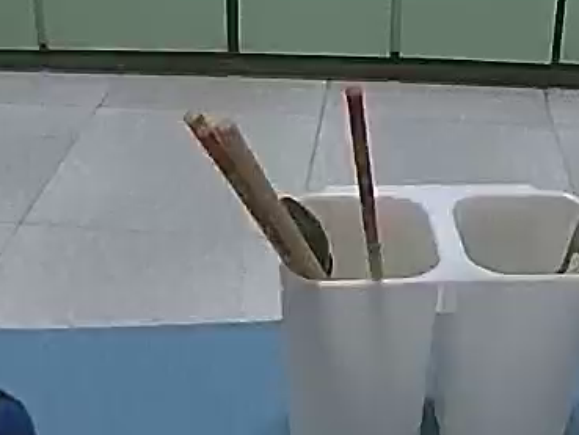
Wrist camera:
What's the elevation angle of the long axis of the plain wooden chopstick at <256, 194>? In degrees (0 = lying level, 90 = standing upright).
61 degrees
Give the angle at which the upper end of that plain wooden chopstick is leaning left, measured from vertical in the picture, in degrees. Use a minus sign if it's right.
33
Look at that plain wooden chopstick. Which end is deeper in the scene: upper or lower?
the lower end
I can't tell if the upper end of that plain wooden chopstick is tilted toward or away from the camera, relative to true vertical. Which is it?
toward the camera
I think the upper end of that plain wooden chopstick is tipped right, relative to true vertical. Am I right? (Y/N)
N
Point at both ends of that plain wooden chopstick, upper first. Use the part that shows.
<199, 105> and <315, 282>
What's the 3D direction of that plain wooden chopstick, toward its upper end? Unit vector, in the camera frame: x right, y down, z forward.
[-0.37, -0.58, -0.72]
